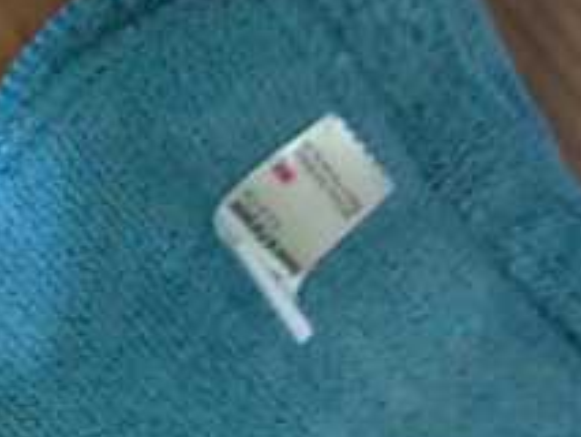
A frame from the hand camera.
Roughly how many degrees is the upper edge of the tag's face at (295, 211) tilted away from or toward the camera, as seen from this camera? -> away from the camera by 4 degrees
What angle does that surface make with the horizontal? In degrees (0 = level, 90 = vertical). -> 1 degree
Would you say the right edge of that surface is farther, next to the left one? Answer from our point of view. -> yes
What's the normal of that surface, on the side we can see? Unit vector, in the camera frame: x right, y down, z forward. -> [0.62, -0.05, -0.78]
